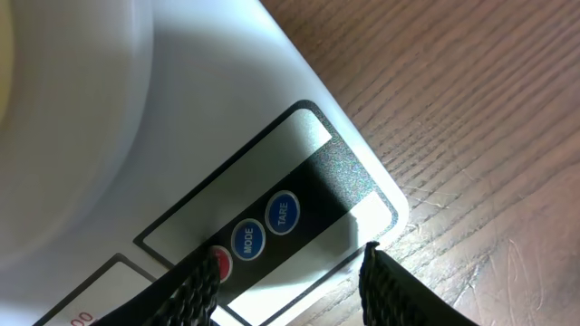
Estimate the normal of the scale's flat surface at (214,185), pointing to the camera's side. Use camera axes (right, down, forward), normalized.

(0.16, 0.29, -0.94)

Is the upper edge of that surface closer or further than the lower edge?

Closer

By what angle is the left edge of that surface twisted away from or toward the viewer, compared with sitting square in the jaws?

Toward by 10 degrees

